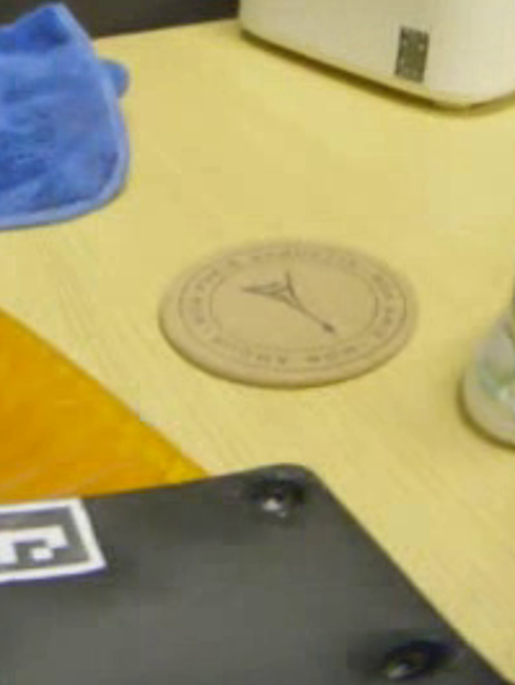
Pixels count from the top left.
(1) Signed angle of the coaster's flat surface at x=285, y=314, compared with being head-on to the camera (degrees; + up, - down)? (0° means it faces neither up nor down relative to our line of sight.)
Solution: 49
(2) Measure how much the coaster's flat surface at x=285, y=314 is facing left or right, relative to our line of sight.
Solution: 10° right.
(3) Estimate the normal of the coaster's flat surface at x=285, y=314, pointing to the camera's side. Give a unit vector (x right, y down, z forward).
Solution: x=0.10, y=-0.72, z=-0.68
